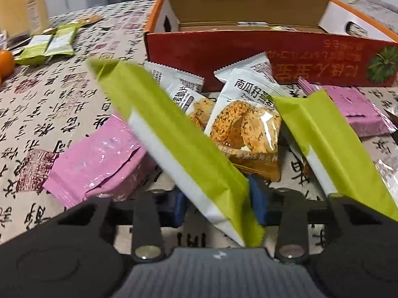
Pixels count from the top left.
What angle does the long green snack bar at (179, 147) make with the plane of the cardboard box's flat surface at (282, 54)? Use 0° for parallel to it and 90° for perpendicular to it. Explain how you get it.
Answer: Ends: lower (264, 240); upper (102, 49)
Axis, upper to lower (right, down, forward): x=0.65, y=0.76, z=0.03
Other normal: x=0.07, y=0.75, z=-0.66
Result: 36 degrees
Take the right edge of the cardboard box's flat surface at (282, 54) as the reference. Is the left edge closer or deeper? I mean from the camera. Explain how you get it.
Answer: Normal (right, down, forward): x=0.07, y=0.75, z=-0.66
Result: closer
